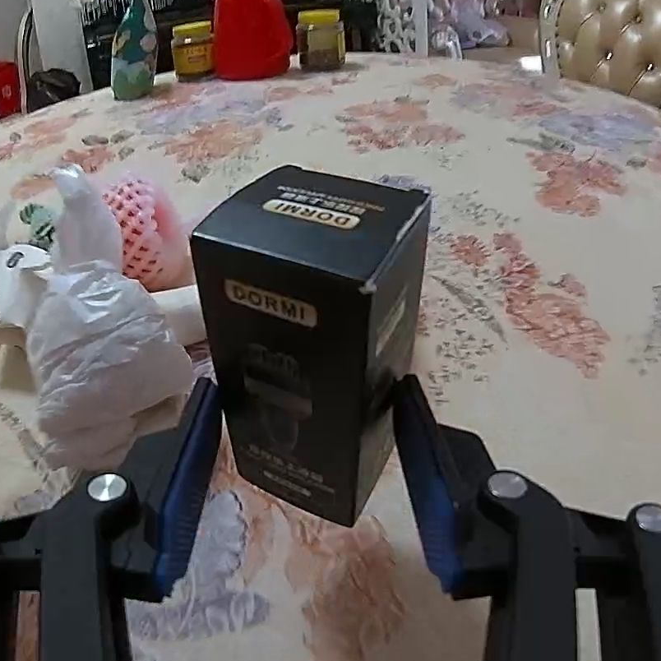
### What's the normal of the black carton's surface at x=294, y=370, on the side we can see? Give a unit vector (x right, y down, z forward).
x=-0.41, y=0.59, z=-0.70

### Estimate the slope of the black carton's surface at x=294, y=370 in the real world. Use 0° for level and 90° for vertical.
89°

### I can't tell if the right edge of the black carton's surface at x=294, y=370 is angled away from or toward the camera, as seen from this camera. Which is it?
toward the camera

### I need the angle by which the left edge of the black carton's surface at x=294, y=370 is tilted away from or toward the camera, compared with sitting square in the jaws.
away from the camera by 26°

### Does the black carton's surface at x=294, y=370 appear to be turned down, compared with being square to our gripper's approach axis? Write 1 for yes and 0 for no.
1

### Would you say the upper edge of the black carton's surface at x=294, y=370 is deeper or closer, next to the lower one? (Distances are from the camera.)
closer

